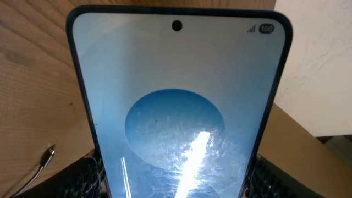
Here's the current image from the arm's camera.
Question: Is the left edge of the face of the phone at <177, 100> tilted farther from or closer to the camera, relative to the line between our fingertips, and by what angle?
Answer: 2 degrees farther

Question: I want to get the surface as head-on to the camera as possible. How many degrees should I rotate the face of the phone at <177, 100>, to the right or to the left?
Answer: Turn it 2 degrees right

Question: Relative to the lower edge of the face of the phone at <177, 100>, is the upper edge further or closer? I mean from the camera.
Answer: Closer

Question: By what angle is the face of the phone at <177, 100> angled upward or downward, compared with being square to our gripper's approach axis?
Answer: 0 degrees

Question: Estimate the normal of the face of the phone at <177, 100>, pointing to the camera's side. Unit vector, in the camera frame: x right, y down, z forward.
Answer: [-0.05, 0.44, -0.90]

